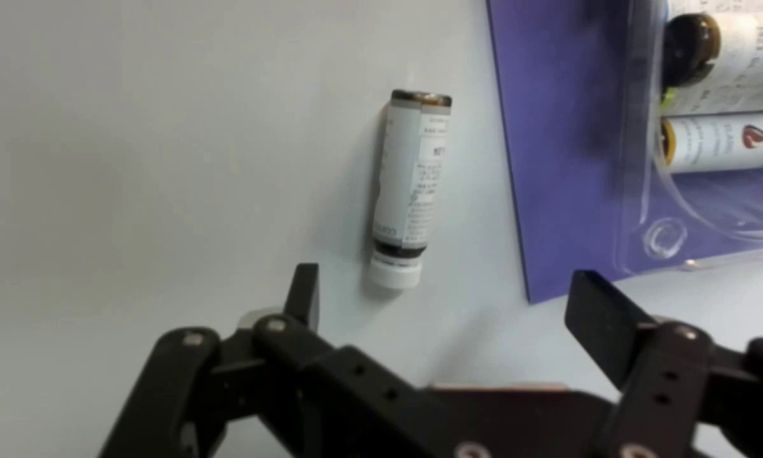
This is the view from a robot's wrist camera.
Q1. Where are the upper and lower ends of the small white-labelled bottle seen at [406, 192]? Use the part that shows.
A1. [424, 91] and [389, 288]

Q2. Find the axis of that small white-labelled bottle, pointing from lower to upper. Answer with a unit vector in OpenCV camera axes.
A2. [0.16, -0.94, -0.31]

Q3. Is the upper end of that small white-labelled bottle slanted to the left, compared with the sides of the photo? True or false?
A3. false

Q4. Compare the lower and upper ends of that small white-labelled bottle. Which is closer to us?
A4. the upper end

